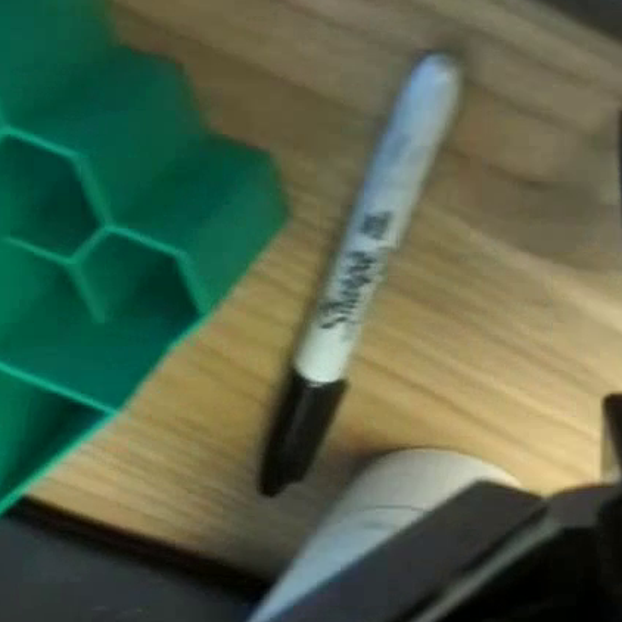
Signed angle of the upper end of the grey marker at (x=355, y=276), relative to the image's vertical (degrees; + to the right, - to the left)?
22
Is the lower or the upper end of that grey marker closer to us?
upper
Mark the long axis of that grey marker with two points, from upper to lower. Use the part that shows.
(x=443, y=54) and (x=268, y=495)
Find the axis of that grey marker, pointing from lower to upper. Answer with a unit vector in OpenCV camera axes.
[0.27, -0.72, -0.64]
